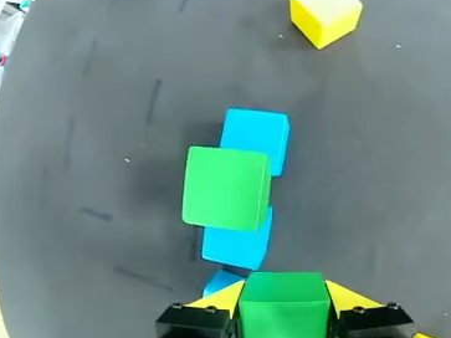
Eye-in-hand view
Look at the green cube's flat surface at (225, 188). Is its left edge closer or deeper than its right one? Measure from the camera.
Deeper
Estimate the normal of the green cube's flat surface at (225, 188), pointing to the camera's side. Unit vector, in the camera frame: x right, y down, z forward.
x=-0.25, y=-0.04, z=-0.97
